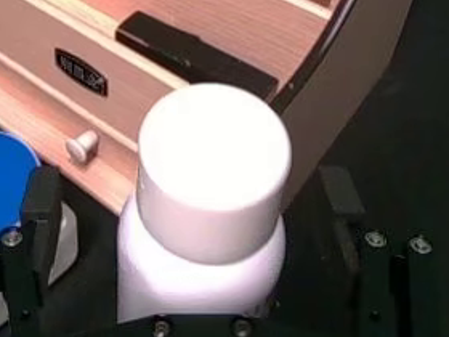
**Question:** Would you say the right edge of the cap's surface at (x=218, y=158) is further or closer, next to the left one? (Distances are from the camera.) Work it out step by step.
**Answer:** Normal (right, down, forward): x=0.13, y=-0.50, z=-0.86
Result: further

